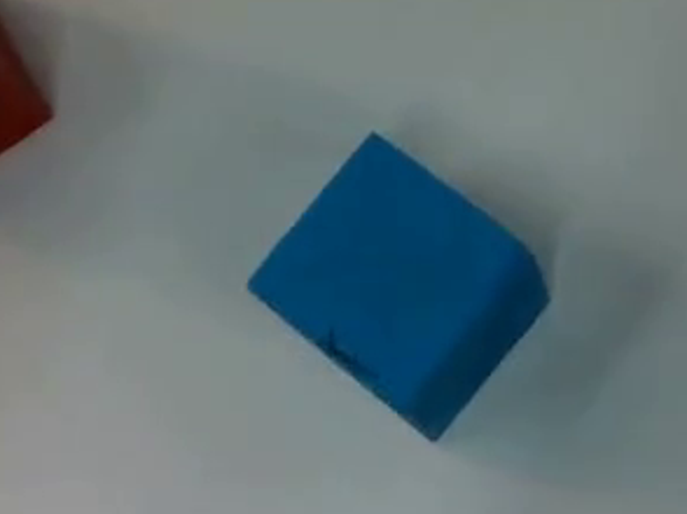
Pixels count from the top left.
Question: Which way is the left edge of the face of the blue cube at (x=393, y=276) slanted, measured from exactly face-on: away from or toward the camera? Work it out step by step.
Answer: Normal (right, down, forward): x=-0.23, y=-0.27, z=-0.94
Result: away

